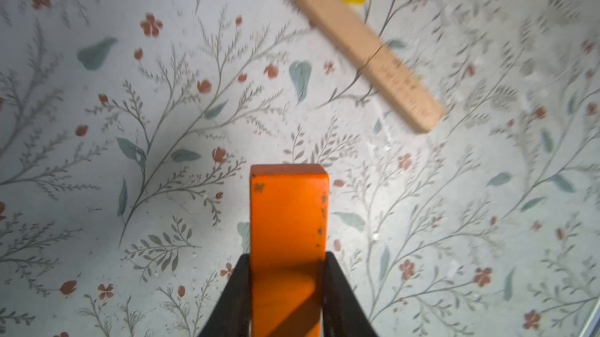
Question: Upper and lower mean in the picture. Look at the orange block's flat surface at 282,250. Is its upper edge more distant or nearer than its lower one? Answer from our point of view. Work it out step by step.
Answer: Normal (right, down, forward): (0.13, 0.30, -0.94)
Result: Nearer

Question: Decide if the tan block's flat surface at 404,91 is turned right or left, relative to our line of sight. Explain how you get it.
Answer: Normal (right, down, forward): (0.18, 0.10, -0.98)
Result: Right

